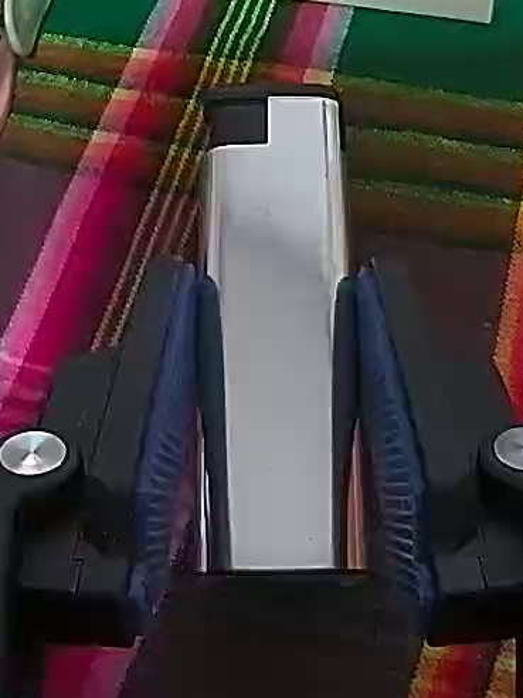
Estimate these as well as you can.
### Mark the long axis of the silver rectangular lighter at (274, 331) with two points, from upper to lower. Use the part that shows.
(274, 88) and (273, 572)

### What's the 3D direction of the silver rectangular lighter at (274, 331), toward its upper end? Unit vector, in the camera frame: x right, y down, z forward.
x=0.01, y=-0.94, z=0.35

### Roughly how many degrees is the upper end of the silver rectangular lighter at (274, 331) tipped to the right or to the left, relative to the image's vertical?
0 deg

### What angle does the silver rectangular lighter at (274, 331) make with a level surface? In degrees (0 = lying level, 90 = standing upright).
0 deg

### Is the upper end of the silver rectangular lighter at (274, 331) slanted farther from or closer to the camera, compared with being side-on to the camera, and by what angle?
farther by 23 deg

